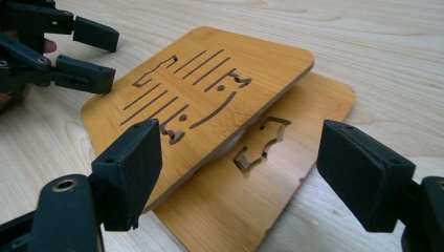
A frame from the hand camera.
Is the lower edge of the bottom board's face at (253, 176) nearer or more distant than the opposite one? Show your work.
Normal (right, down, forward): (-0.17, -0.57, -0.80)
Result: nearer
